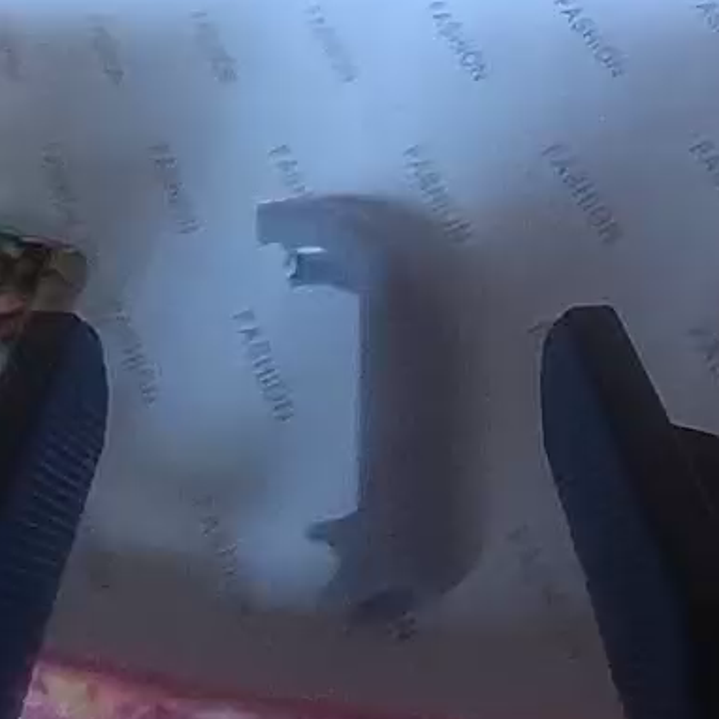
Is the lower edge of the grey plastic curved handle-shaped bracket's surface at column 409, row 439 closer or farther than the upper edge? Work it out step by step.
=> Normal (right, down, forward): x=-0.25, y=-0.38, z=-0.89
Result: closer
